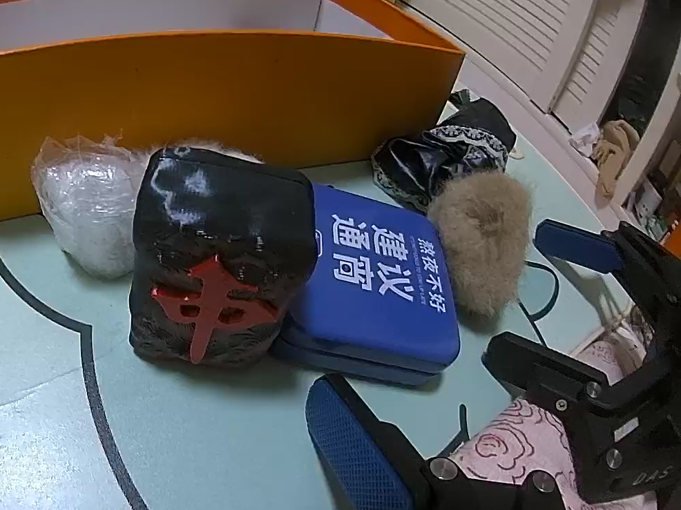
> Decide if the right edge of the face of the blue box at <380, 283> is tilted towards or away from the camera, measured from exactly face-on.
Away from the camera
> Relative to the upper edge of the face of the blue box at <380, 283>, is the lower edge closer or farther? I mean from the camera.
Closer
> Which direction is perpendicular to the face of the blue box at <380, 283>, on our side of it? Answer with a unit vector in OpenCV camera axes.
x=0.39, y=-0.62, z=-0.68
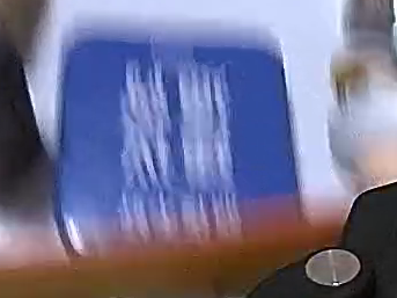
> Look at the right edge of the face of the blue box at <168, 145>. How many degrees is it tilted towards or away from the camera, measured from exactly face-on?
Away from the camera by 4 degrees
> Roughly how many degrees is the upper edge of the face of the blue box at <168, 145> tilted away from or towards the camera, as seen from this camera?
Away from the camera by 24 degrees
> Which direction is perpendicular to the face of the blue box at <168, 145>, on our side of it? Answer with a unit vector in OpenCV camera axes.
x=0.10, y=-0.40, z=-0.91
